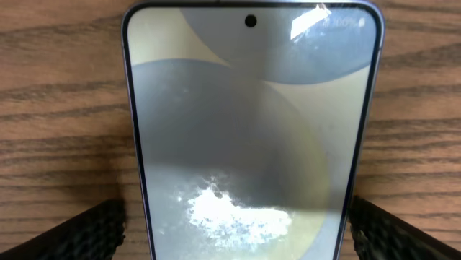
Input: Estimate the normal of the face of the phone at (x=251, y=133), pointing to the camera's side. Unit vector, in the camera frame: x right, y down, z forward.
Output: [0.00, 0.34, -0.94]
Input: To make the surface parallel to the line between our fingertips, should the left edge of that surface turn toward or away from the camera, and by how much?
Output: 0 deg
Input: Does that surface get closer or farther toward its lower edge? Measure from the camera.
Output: Farther
